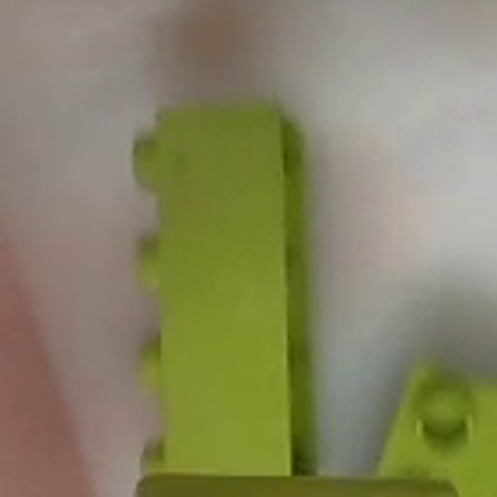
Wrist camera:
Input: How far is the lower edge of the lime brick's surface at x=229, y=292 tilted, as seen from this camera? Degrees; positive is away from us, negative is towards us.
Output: 0
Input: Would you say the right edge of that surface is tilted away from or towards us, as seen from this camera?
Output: towards
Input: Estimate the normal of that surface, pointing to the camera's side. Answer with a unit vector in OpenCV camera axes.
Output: x=-0.14, y=-0.04, z=-0.99
